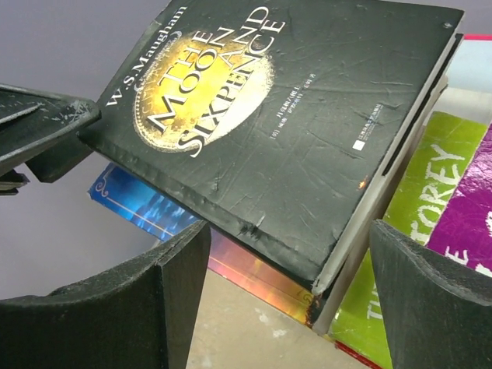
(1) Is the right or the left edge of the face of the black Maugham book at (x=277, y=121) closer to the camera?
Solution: The right edge
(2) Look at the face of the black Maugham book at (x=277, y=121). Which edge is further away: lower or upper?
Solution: The upper edge
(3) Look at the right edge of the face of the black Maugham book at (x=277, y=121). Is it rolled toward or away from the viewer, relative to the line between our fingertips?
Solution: Toward the viewer
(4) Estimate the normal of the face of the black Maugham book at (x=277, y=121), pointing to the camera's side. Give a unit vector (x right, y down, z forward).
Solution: [-0.48, -0.38, -0.79]
